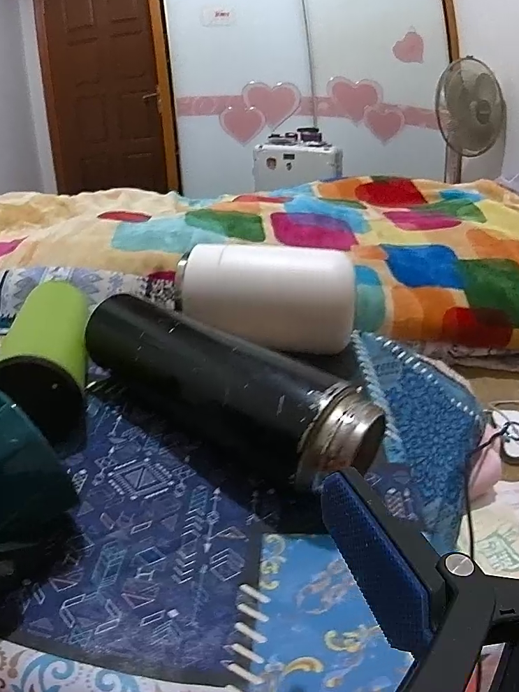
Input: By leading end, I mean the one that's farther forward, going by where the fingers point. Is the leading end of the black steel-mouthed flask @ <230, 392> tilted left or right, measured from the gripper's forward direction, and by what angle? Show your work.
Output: Ends: left <91, 315>; right <368, 469>
Axis, right to left (right, down, forward): x=-0.77, y=-0.34, z=0.53
Fingers: x=-0.27, y=-0.24, z=0.93
Result: Left by 37 degrees.
